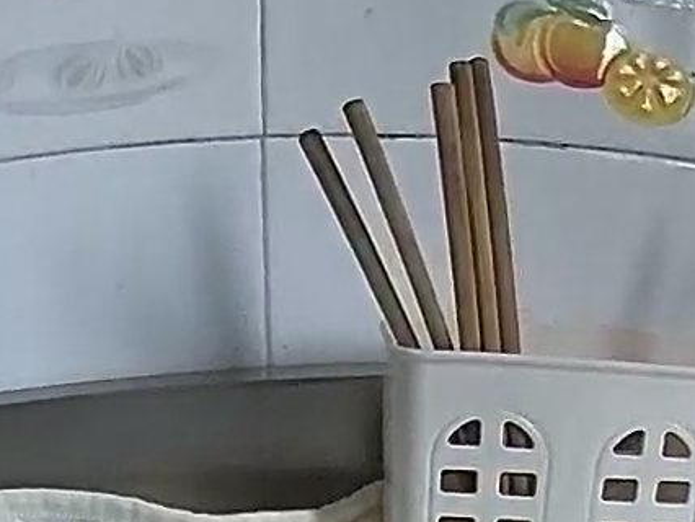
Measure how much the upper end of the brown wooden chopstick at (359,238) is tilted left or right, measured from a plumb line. left by 23 deg
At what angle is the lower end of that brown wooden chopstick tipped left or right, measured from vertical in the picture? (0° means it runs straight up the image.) right by 25 deg
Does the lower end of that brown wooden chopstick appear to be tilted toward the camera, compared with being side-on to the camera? no
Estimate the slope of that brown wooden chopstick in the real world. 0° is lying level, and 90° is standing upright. 59 deg
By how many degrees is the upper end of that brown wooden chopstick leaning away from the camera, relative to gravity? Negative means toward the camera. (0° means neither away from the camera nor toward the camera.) -22
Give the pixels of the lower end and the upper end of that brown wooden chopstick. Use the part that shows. (410,349) and (306,130)
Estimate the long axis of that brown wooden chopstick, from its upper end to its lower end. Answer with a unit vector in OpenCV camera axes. x=0.37, y=0.81, z=0.45
